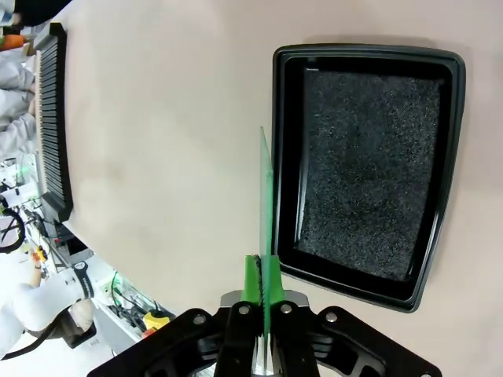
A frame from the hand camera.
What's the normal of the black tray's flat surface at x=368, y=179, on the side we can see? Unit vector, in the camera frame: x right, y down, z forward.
x=-0.59, y=0.22, z=-0.78
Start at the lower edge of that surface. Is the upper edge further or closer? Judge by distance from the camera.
closer
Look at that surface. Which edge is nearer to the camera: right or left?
right
